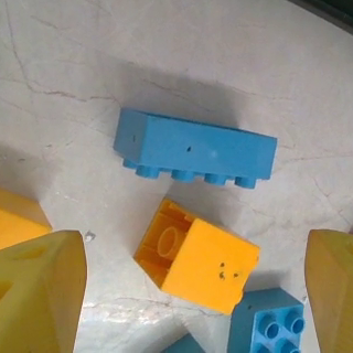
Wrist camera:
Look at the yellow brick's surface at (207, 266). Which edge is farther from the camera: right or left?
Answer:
the right edge
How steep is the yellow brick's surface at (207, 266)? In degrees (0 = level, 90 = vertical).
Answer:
1 degree
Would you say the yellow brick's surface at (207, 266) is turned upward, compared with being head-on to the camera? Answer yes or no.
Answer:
no
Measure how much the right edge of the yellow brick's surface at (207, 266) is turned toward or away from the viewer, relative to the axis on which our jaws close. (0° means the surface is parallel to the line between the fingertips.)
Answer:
27 degrees away from the viewer
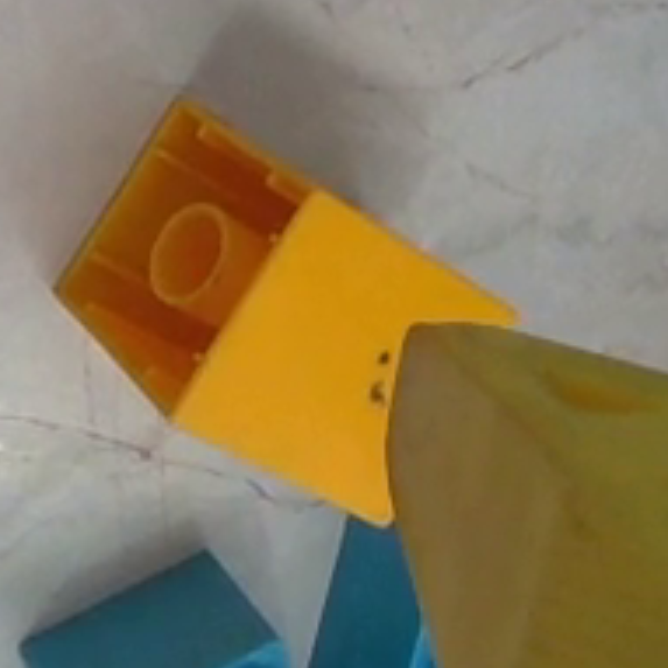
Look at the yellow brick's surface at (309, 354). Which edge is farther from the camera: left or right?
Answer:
the right edge
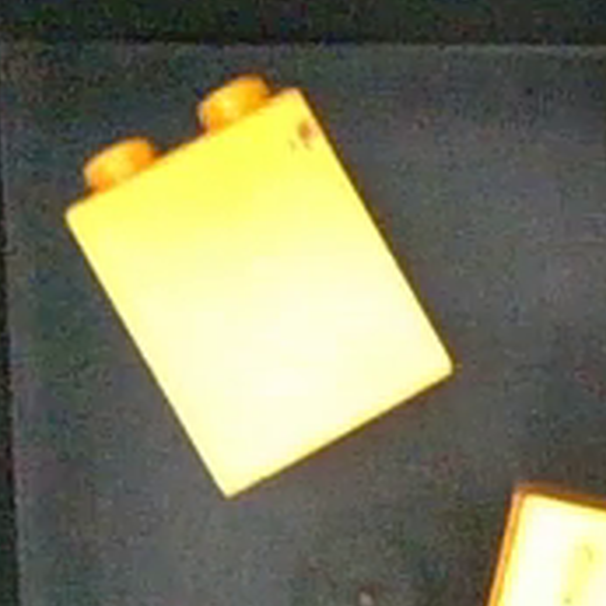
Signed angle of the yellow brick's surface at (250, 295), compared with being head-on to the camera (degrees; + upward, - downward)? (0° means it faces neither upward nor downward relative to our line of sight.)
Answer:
1
